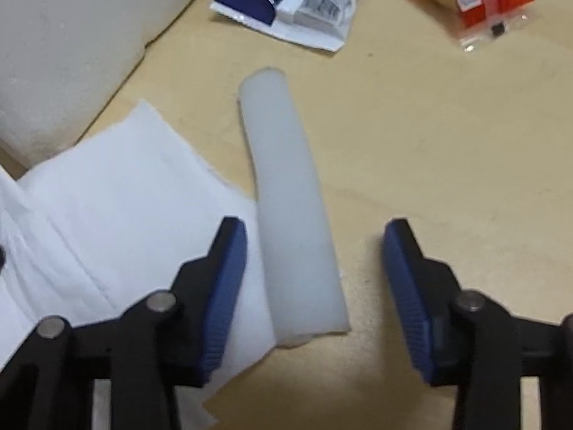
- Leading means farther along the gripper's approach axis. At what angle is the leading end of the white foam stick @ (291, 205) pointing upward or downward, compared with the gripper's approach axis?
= 44° upward
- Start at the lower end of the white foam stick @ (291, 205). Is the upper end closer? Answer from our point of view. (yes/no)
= No
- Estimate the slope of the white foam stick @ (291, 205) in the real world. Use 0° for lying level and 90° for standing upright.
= 5°
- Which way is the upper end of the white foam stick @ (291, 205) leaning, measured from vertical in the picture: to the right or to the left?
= To the left
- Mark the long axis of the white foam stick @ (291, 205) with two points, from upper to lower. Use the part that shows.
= (263, 69) and (322, 341)
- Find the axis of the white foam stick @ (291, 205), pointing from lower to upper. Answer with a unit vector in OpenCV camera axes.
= [-0.19, -0.93, 0.32]
